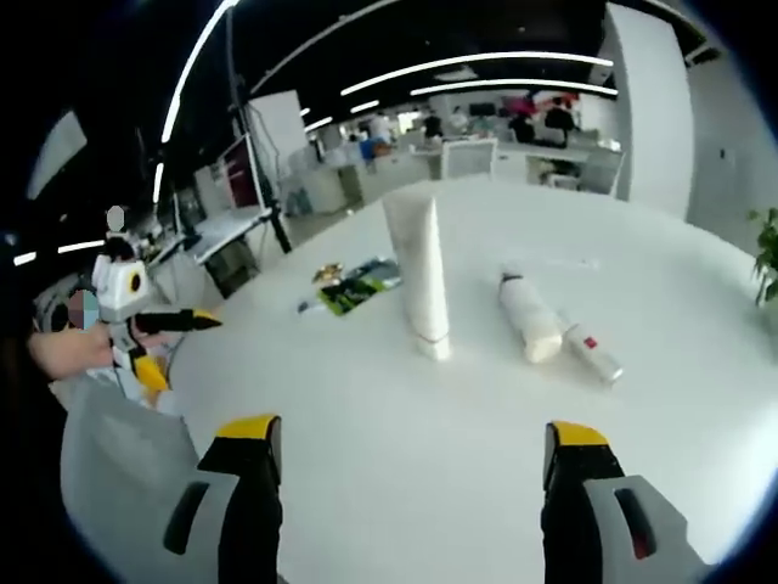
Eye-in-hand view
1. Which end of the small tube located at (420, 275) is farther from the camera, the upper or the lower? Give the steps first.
Ends: upper (404, 190); lower (435, 361)
Axis, lower to upper (right, down, forward): x=-0.22, y=-0.83, z=-0.51
Result: the lower end
